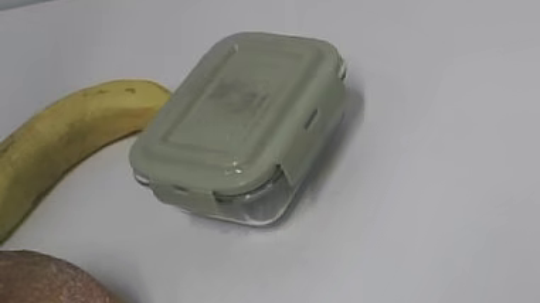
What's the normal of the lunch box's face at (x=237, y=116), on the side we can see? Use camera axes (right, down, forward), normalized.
[-0.33, -0.70, -0.64]
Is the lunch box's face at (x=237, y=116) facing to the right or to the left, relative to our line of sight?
To the left
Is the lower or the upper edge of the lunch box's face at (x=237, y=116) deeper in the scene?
The upper edge
